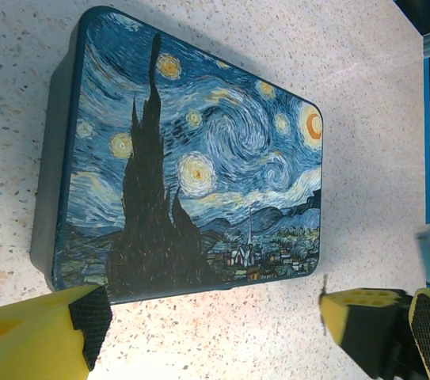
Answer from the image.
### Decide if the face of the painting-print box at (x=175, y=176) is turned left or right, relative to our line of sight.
right

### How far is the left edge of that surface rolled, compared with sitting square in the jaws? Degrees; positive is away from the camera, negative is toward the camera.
-44

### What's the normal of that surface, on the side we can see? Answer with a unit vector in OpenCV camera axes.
[0.59, -0.03, -0.81]

